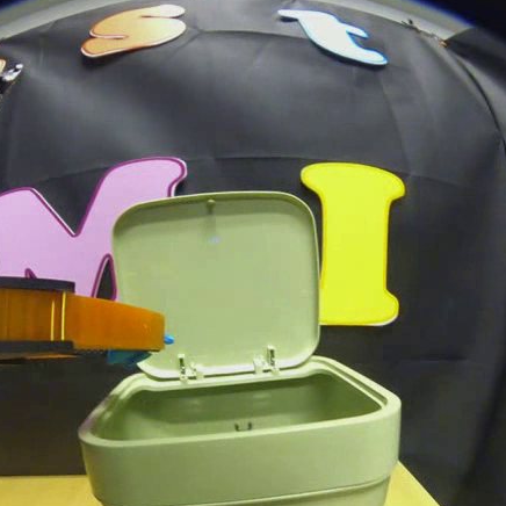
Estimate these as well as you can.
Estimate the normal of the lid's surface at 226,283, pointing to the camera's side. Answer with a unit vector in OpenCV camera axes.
[0.11, -0.05, -0.99]

